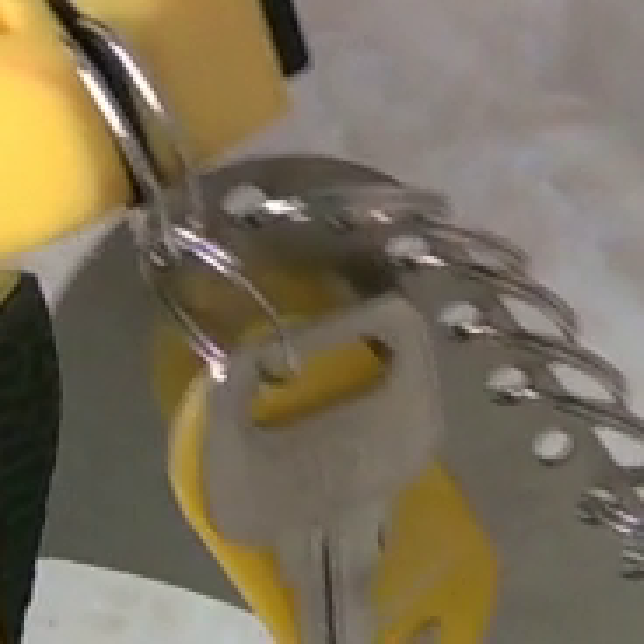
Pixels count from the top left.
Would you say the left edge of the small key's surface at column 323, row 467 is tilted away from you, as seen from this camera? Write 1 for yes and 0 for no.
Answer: 0
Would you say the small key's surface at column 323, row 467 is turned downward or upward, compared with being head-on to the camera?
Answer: down
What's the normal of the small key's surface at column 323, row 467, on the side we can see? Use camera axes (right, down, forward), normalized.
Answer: (0.47, 0.50, -0.73)
